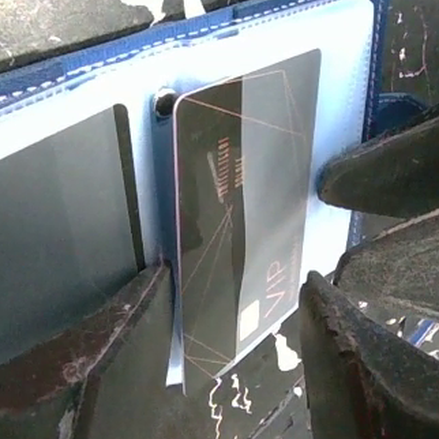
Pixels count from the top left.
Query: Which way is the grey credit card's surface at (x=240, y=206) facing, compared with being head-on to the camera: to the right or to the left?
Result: right
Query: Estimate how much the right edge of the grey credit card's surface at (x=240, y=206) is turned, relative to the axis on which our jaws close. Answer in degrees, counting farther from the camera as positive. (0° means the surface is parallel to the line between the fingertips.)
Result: 46
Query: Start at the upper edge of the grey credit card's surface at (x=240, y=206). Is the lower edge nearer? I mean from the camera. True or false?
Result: false
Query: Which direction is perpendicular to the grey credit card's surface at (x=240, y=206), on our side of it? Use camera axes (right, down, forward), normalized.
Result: [0.69, 0.36, -0.62]
